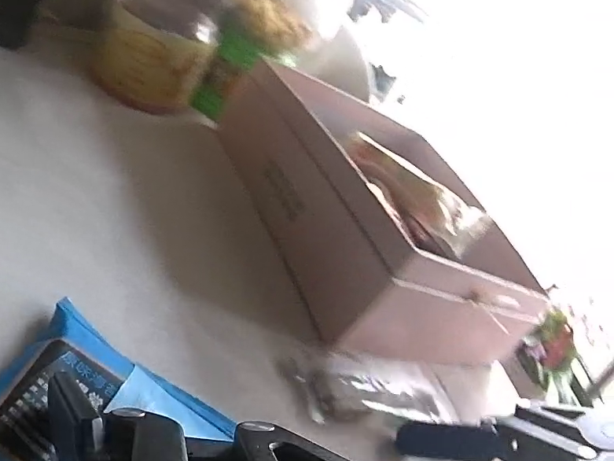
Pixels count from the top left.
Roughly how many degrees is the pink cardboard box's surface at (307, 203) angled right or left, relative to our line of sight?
Left by 47 degrees
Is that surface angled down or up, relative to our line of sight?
Up
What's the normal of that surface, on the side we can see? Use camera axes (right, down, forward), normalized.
[-0.71, -0.24, -0.67]
